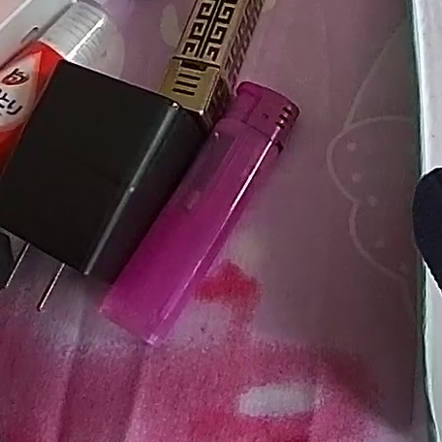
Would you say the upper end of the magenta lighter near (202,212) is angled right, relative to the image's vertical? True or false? true
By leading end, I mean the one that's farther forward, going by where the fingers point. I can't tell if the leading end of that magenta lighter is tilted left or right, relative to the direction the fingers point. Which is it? right
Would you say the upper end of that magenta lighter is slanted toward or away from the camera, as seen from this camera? away
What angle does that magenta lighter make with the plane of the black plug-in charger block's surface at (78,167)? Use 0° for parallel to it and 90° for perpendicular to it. 8°
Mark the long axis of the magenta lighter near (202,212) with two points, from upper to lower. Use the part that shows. (275,91) and (126,330)
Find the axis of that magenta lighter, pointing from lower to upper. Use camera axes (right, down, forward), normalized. x=0.50, y=-0.84, z=0.23
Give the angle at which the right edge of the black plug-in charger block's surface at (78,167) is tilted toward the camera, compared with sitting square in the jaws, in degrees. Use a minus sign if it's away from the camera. 13
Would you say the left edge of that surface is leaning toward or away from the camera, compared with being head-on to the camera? away
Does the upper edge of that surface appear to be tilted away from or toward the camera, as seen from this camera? away
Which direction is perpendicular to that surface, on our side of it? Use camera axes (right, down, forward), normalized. x=-0.17, y=-0.19, z=-0.97
